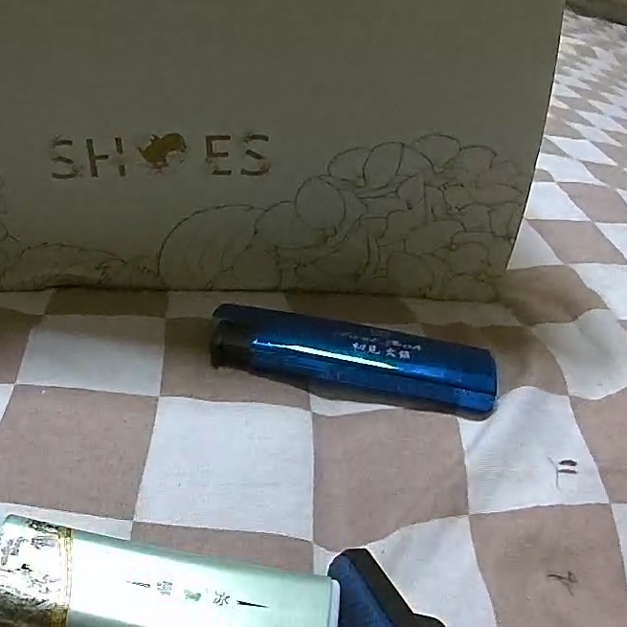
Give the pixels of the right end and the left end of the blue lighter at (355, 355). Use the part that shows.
(498, 384) and (210, 330)
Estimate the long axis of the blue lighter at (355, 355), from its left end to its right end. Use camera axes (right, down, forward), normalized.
(0.98, 0.15, -0.10)
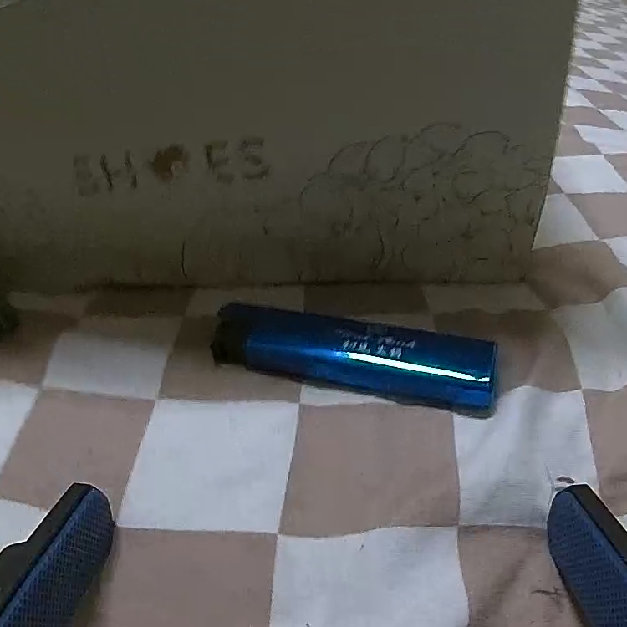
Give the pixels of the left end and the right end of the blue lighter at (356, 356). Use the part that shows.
(213, 331) and (498, 381)
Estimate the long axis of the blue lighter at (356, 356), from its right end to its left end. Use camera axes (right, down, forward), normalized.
(-0.95, -0.15, 0.29)
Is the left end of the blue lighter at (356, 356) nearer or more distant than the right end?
More distant
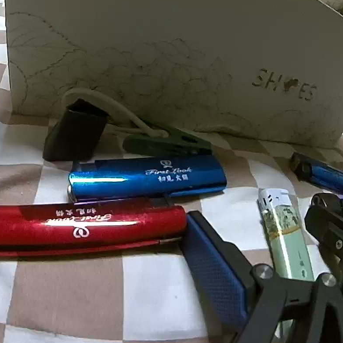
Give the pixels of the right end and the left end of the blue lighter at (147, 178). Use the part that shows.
(226, 171) and (68, 182)
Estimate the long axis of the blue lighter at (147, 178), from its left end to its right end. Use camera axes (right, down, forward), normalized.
(0.89, -0.05, 0.46)
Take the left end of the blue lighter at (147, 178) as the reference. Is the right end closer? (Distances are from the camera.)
Nope
